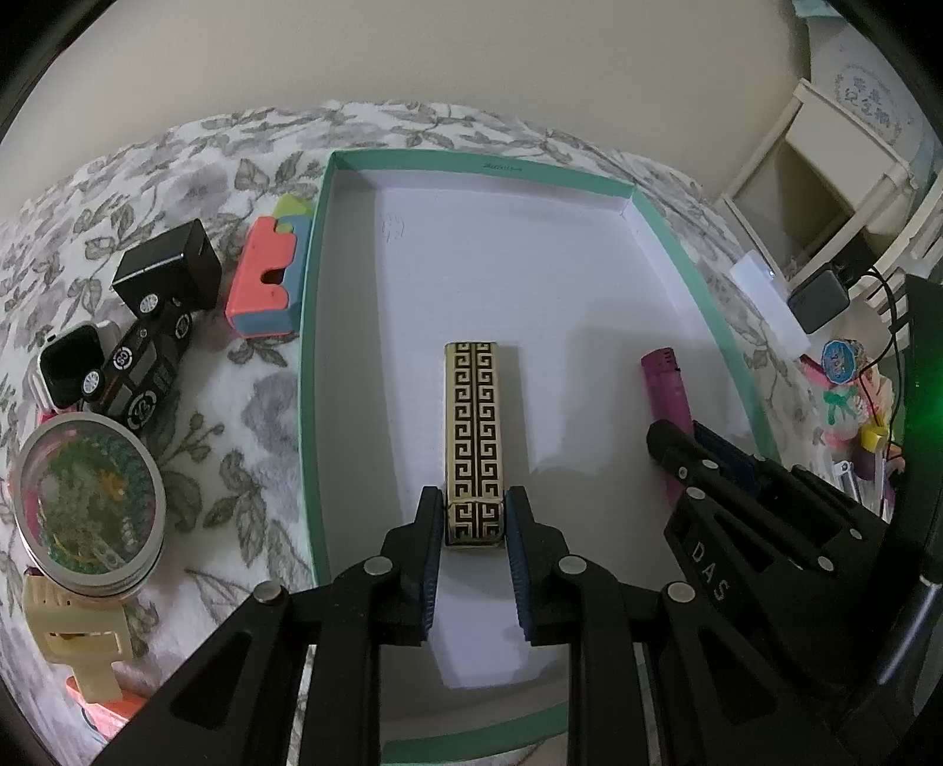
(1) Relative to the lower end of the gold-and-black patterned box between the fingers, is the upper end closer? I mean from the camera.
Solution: no
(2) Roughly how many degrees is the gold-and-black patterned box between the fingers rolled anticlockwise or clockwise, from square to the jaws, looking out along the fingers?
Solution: 2° anticlockwise
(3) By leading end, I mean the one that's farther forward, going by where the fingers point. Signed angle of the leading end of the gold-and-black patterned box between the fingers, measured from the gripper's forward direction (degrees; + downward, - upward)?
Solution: -50
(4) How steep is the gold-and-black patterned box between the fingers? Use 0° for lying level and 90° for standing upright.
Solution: 1°
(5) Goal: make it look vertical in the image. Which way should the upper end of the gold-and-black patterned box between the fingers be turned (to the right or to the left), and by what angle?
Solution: turn it 2° right
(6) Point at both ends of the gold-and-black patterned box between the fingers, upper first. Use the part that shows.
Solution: column 470, row 341 and column 476, row 546
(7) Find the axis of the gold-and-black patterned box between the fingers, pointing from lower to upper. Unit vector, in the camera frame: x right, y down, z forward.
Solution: x=-0.03, y=-0.88, z=0.47
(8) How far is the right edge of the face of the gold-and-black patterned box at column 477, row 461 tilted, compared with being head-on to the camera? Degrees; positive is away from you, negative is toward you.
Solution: 7
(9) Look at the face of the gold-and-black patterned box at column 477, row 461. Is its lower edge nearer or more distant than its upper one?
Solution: nearer
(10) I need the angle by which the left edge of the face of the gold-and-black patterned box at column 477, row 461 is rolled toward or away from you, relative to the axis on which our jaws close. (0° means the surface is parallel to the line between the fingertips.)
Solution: 5° toward
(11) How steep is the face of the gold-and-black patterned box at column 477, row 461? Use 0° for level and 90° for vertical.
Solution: 7°
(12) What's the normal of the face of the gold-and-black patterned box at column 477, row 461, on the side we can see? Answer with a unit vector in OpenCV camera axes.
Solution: x=0.10, y=-0.48, z=-0.87
